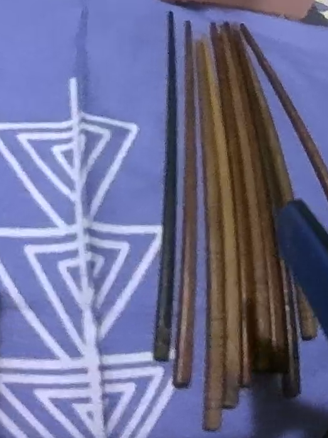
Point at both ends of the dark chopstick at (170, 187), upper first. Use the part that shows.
(171, 11) and (161, 360)

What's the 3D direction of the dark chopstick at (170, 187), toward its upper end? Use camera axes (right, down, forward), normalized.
(0.03, -0.89, 0.46)

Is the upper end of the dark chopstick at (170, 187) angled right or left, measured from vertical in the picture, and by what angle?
Right by 2 degrees

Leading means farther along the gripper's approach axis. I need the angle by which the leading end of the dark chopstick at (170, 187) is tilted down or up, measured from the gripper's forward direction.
Up by 31 degrees

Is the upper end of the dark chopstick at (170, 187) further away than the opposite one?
Yes

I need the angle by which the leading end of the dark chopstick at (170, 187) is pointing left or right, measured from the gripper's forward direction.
Right by 7 degrees

